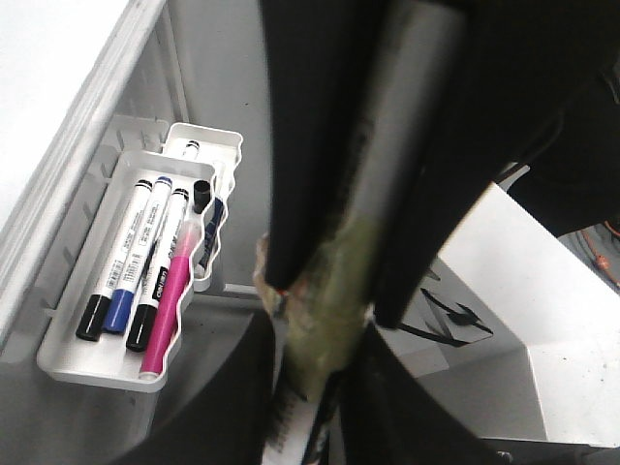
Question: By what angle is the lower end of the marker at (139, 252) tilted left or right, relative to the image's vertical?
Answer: 19° left

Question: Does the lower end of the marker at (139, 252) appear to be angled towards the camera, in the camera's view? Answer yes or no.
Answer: yes

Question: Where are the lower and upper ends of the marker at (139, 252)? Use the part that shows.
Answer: (110, 332) and (165, 176)

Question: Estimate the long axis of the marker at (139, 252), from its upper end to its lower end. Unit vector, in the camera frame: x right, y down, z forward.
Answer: (-0.09, 0.83, -0.55)

